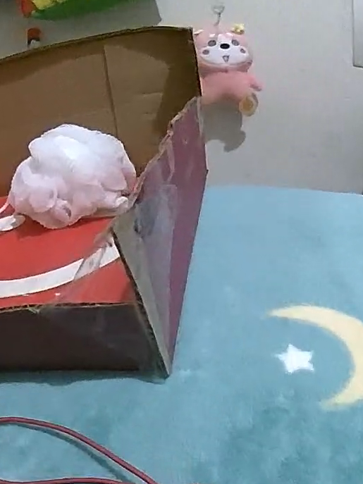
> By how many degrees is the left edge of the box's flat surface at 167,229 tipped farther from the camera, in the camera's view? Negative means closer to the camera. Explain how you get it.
Normal (right, down, forward): [0.98, -0.06, -0.17]
Result: -79
